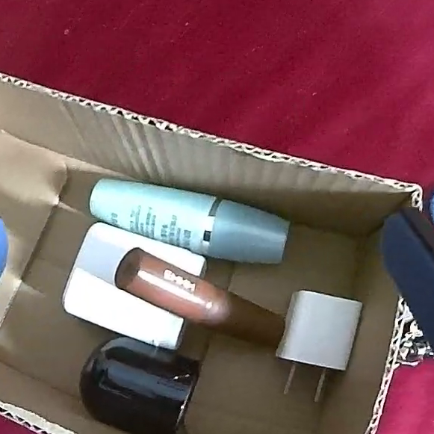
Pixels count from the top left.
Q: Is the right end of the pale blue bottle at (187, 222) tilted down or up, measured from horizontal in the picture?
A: down
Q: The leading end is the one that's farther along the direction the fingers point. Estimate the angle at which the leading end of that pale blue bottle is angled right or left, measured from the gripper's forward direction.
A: left by 73 degrees
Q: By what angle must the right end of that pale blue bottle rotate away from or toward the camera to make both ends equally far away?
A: turn it away from the camera by 12 degrees
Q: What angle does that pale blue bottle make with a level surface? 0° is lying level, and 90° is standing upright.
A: 2 degrees
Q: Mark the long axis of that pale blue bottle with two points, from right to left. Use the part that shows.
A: (286, 247) and (90, 193)
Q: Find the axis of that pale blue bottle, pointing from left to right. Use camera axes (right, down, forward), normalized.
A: [0.96, 0.25, -0.14]
